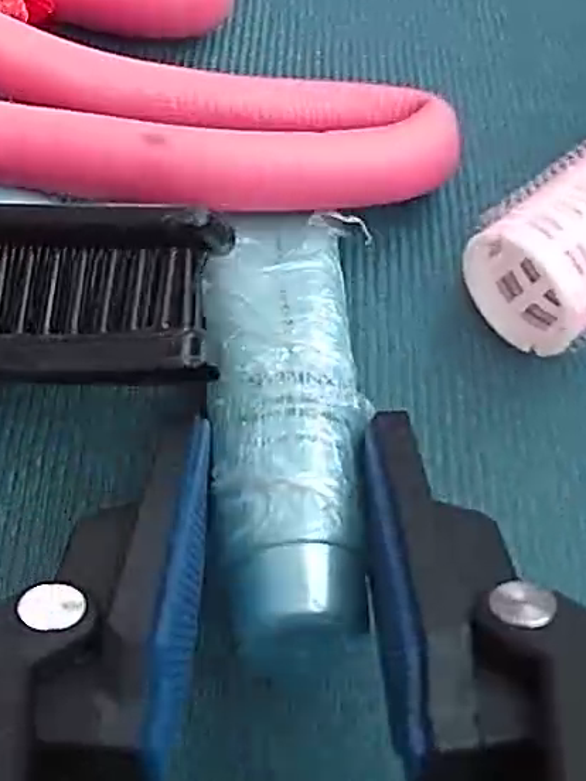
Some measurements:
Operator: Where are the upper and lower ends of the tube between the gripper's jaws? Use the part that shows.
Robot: x=268, y=217 and x=296, y=651
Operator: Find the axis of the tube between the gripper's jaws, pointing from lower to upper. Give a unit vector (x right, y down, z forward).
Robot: [-0.06, -0.86, 0.51]
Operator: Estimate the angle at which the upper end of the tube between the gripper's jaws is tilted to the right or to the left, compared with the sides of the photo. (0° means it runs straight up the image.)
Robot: To the left by 4°
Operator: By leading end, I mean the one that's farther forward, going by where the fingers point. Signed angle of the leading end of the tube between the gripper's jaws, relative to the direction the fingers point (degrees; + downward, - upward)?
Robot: -33
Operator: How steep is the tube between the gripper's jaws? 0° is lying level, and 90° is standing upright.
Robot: 4°
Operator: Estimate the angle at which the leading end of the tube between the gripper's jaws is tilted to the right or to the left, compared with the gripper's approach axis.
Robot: To the left by 4°
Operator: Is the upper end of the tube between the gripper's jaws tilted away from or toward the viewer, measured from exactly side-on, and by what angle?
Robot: Away from the viewer by 30°
